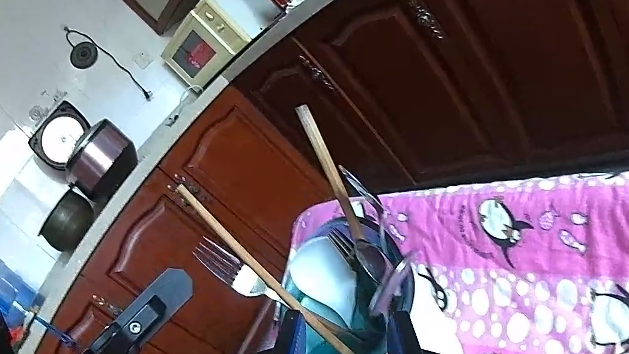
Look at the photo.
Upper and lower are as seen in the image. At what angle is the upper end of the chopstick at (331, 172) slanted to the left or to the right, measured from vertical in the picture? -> 24 degrees left
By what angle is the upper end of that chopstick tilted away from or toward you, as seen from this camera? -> 7 degrees toward
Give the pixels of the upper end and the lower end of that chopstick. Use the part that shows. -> (300, 105) and (361, 240)
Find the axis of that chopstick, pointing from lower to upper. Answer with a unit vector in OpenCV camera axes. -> x=-0.41, y=-0.90, z=-0.11
